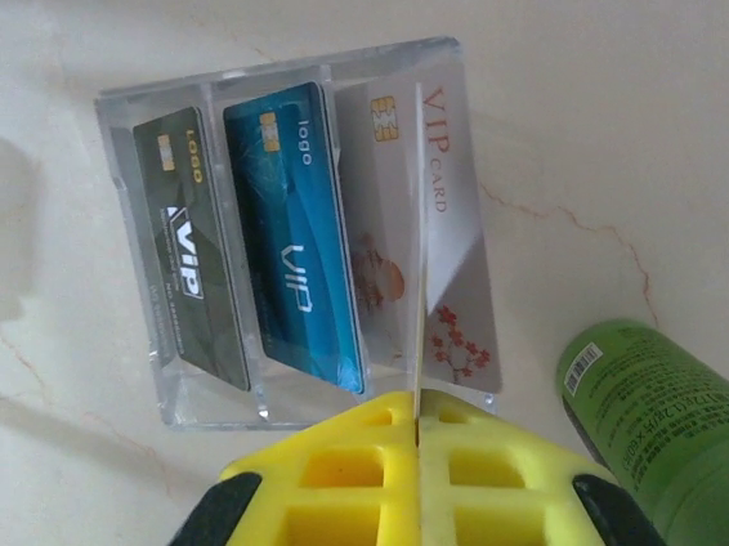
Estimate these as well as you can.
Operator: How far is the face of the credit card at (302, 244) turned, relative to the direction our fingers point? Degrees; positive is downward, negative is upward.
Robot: -11
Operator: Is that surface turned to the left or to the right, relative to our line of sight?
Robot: To the left.
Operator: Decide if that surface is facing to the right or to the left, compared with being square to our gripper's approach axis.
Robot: To the left.
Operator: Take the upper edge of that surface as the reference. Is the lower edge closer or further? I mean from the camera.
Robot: Further.
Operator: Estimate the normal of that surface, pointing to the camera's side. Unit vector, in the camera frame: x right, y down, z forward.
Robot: x=-0.73, y=0.25, z=-0.63
